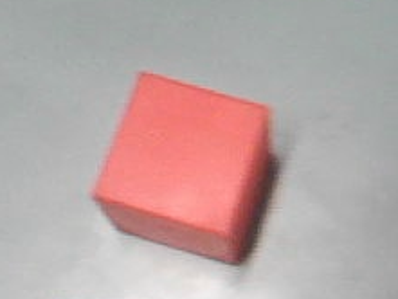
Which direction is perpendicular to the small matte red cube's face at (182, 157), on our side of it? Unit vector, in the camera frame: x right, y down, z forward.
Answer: [-0.12, -0.31, -0.94]
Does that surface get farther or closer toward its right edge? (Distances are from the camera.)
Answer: Closer
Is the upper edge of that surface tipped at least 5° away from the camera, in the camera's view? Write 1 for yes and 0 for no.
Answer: 1
